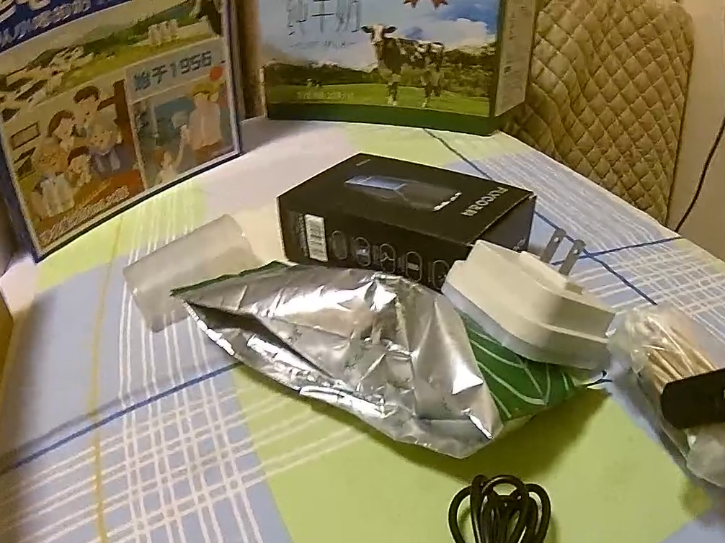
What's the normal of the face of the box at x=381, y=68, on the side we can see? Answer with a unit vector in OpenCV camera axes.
[-0.48, 0.49, -0.73]
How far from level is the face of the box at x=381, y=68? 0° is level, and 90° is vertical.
89°.
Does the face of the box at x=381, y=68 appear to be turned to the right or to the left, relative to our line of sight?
Left.
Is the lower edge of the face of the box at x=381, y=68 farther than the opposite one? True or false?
True.
